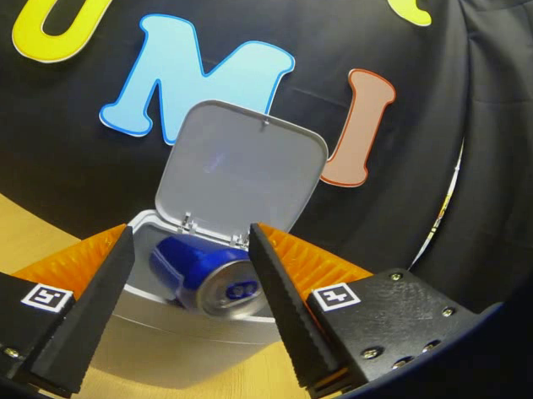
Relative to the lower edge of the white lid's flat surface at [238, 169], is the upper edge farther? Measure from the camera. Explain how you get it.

Normal (right, down, forward): (0.12, 0.39, -0.91)
Result: no

